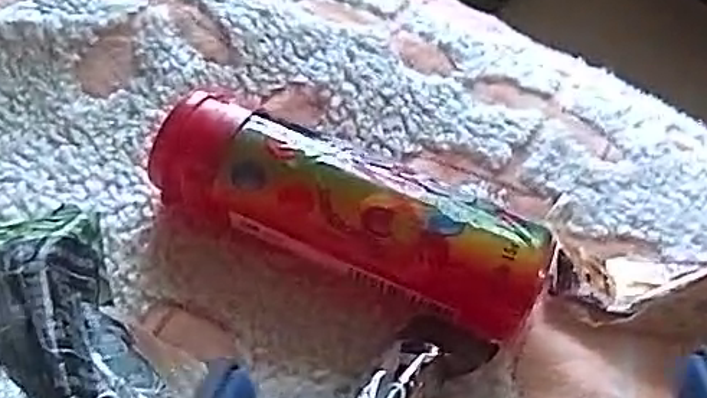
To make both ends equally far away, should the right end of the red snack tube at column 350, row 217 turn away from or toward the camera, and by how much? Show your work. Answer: Ends: right column 548, row 298; left column 154, row 133
Axis, left to right (right, down, forward): (0.91, 0.38, -0.14)
Result: Turn it away from the camera by 8°
